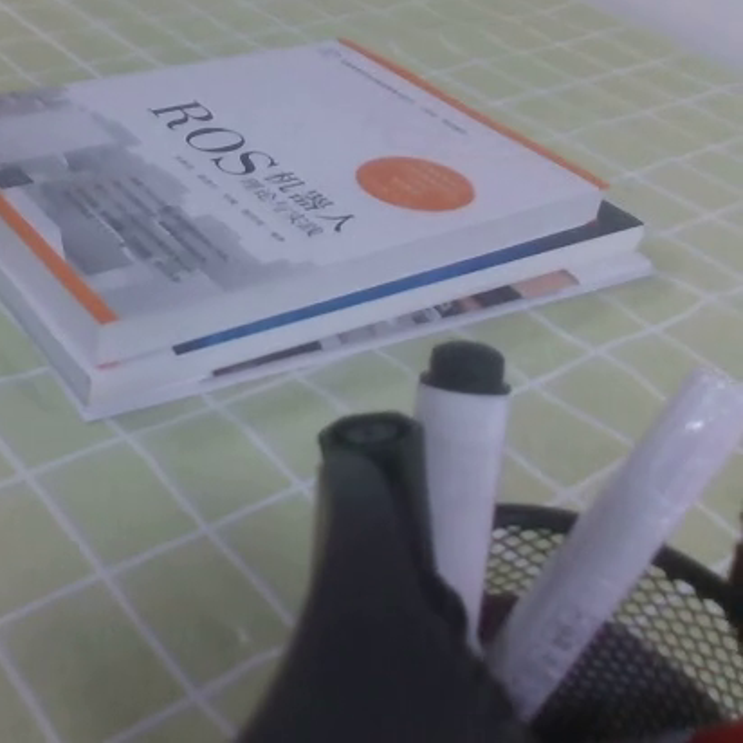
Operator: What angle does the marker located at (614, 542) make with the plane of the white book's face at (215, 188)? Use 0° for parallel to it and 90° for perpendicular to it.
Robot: 58 degrees
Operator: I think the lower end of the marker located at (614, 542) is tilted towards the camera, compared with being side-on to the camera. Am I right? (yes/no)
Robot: no
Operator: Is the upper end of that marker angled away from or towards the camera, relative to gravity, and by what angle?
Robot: 31 degrees away from the camera
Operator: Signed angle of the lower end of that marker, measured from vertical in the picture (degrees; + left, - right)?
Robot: 37
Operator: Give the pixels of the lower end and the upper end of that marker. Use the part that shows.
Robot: (497, 698) and (734, 381)
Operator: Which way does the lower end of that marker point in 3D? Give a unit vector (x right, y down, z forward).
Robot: (-0.54, 0.83, 0.15)
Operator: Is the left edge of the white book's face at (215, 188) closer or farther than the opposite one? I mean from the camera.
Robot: closer
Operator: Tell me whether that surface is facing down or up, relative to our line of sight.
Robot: up
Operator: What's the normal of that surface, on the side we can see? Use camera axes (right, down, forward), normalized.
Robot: (0.21, -0.78, -0.59)
